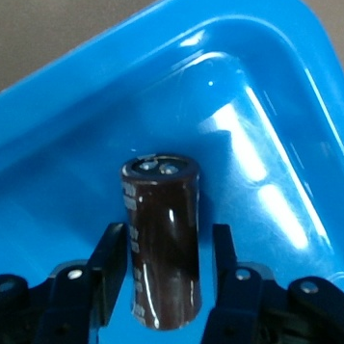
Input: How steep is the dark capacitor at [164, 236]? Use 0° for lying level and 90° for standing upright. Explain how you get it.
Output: Ends: upper [160, 153]; lower [169, 330]
Axis, lower to upper (right, down, forward): x=-0.05, y=-0.94, z=-0.34
Up: x=0.07, y=0.33, z=-0.94
Result: 0 deg.
